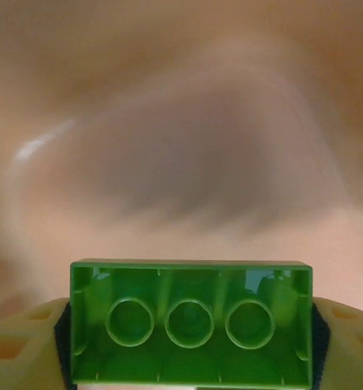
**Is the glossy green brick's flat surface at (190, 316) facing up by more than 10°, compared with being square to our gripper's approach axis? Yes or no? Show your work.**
Normal (right, down, forward): x=-0.07, y=-0.06, z=-1.00
Fingers: x=0.02, y=-0.43, z=0.90
Result: Yes.

